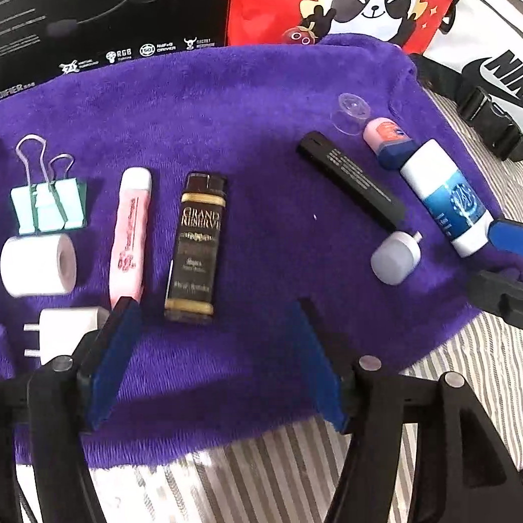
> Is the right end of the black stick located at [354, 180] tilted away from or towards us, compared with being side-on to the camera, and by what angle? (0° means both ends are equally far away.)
0°
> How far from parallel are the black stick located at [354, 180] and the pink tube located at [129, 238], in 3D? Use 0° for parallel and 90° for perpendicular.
46°
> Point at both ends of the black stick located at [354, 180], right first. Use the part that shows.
[403, 227] and [302, 137]
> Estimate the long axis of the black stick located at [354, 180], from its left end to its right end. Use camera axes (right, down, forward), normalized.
(0.73, 0.68, -0.05)
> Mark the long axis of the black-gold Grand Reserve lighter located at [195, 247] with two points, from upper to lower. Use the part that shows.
[206, 172] and [185, 323]
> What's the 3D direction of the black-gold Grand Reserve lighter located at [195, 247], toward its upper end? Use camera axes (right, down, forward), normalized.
(0.05, -0.95, 0.31)
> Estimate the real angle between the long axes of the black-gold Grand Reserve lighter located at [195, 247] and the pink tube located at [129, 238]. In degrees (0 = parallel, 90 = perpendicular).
5°
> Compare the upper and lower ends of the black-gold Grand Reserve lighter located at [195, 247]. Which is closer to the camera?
the lower end
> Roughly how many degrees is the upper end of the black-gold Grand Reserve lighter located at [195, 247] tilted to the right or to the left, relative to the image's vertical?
to the right by 8°
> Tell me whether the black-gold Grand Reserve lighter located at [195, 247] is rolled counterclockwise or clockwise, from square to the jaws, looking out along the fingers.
clockwise
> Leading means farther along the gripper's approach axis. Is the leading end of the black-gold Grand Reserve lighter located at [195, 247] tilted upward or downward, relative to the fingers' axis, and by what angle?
upward by 50°
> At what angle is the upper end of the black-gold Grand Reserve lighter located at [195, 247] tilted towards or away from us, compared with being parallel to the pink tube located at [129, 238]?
towards us by 1°
